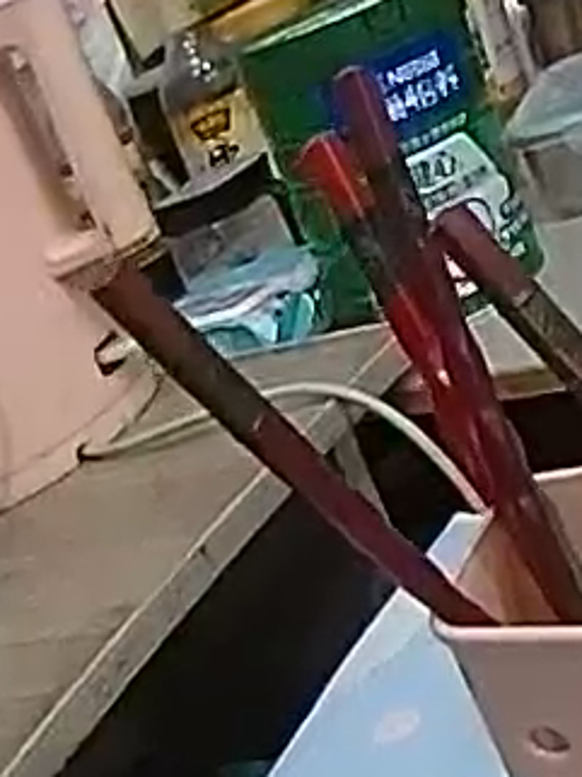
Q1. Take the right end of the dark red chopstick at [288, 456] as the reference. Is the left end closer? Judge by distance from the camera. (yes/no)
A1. yes

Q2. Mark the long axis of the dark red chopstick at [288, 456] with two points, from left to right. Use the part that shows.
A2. [100, 268] and [485, 639]

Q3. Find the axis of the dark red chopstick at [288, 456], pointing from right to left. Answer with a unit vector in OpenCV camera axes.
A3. x=-0.67, y=-0.64, z=-0.37

